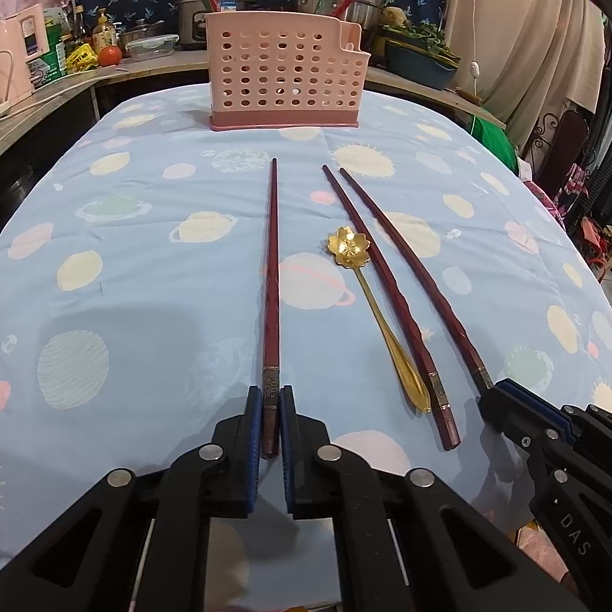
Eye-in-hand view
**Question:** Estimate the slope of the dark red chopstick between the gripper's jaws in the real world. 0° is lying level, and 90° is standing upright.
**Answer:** 1°

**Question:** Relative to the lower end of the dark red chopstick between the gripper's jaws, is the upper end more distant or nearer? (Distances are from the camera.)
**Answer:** more distant

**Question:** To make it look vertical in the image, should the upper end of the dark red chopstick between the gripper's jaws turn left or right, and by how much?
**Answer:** turn it left by 1°

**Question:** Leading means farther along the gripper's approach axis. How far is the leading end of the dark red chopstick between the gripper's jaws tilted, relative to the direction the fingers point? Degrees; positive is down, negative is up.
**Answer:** -40

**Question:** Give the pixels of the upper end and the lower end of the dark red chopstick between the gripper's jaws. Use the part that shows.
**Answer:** column 274, row 158 and column 269, row 457

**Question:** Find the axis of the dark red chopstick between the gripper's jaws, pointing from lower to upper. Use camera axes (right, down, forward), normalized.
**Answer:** (-0.05, -0.81, 0.59)

